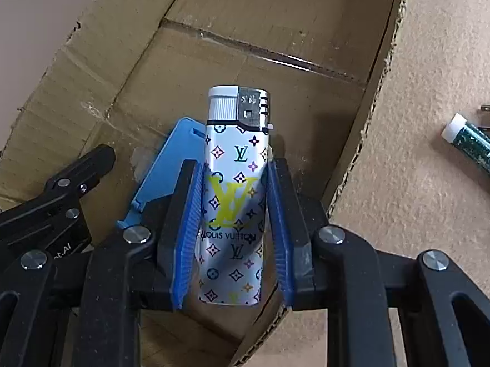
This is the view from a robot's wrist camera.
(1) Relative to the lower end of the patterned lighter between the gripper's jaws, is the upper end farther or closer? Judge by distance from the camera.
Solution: Closer
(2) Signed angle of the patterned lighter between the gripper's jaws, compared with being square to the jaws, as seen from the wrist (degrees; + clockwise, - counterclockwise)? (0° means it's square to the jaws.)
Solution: 3
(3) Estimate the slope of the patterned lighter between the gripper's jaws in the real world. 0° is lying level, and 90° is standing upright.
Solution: 16°
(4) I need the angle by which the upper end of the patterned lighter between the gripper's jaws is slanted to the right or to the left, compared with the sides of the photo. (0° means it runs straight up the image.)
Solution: Right by 3°
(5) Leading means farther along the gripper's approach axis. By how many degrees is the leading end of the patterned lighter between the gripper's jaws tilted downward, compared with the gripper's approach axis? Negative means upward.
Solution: -66
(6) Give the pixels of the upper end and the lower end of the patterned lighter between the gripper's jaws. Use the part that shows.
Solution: (240, 86) and (230, 304)
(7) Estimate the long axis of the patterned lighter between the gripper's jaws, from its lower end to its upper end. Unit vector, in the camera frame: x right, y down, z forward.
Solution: (0.04, -0.99, -0.13)
